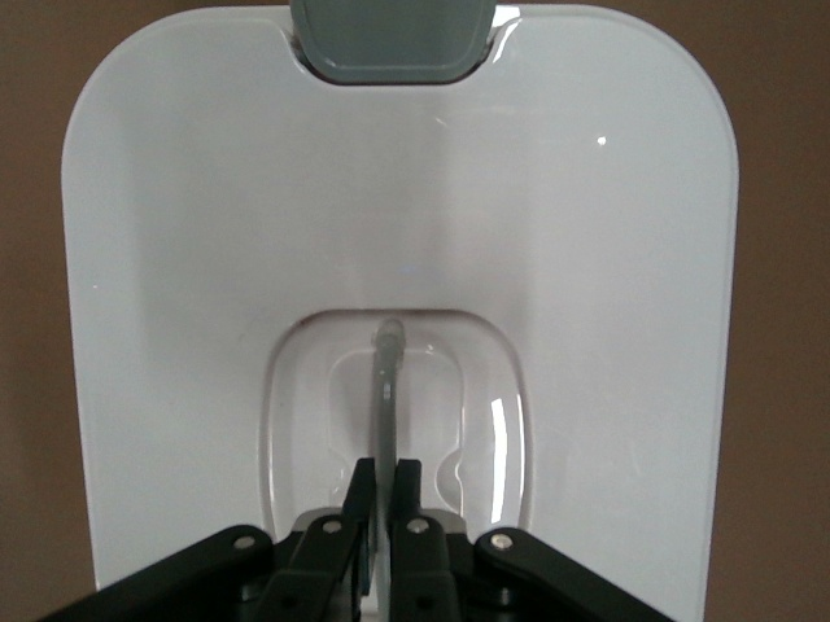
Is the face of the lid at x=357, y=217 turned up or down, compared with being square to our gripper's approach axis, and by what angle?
Down by 3 degrees
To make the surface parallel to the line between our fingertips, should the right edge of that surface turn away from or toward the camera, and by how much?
Turn it away from the camera by 2 degrees
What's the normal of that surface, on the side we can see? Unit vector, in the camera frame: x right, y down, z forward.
x=-0.05, y=0.13, z=-0.99
